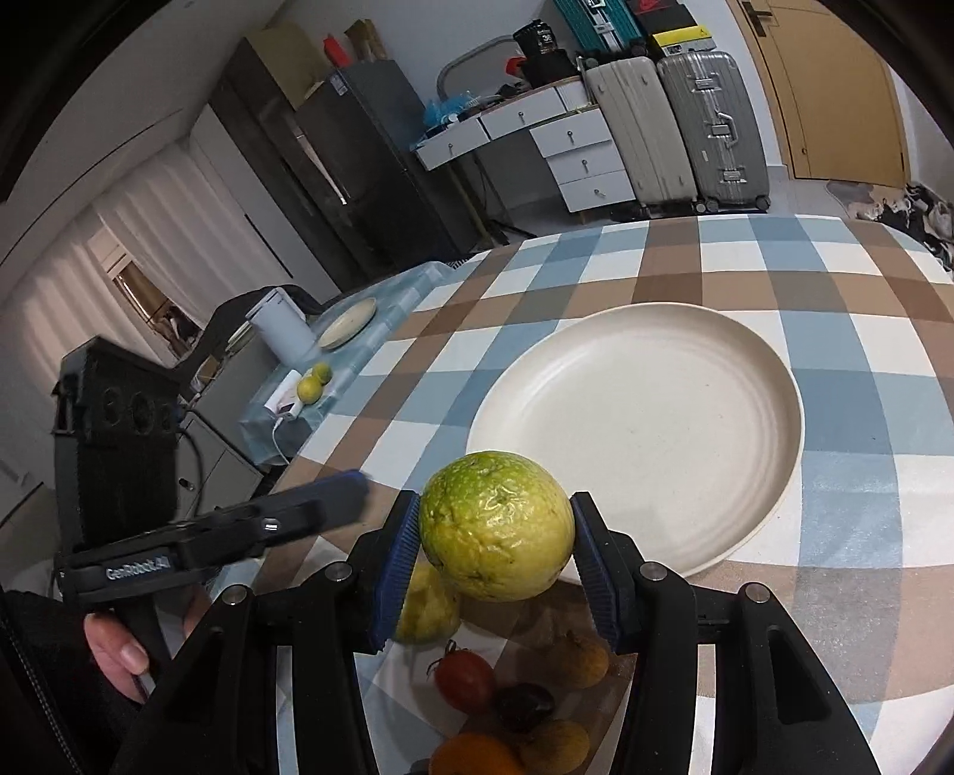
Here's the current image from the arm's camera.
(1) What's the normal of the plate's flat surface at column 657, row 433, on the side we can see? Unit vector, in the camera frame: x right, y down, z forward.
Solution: x=-0.48, y=-0.66, z=-0.58
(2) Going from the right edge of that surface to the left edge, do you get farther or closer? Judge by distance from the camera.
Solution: Farther
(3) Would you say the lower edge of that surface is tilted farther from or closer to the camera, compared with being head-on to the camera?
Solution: Closer to the camera
